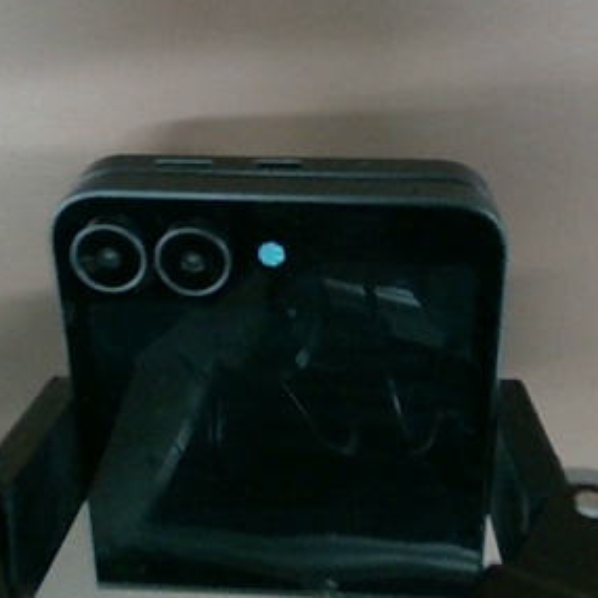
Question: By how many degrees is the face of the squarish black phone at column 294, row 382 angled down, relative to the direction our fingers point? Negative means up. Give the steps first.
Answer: Normal (right, down, forward): x=-0.06, y=0.44, z=-0.89
Fingers: x=0.05, y=-0.32, z=0.95
Result: 8

